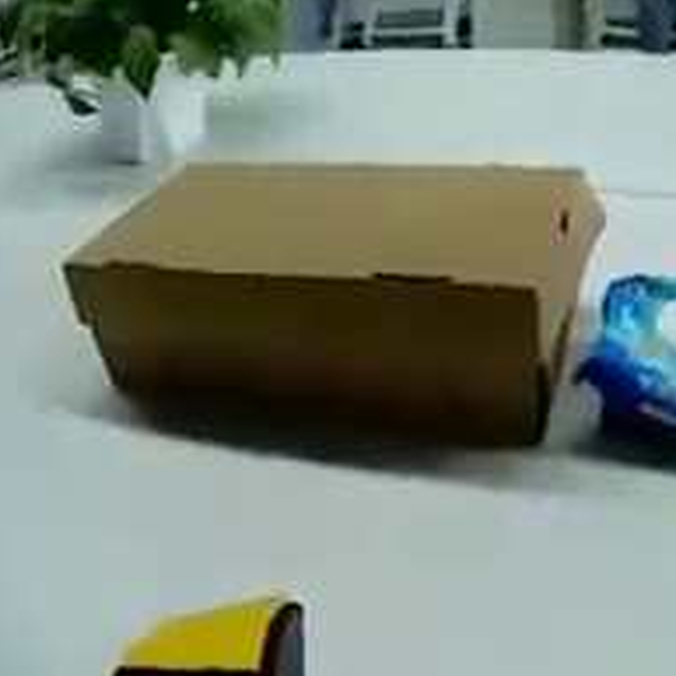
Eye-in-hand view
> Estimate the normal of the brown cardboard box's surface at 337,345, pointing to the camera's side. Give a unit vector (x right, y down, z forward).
[-0.39, 0.56, -0.73]
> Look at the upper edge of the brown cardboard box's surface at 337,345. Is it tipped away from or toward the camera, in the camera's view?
toward
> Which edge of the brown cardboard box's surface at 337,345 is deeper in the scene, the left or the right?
left
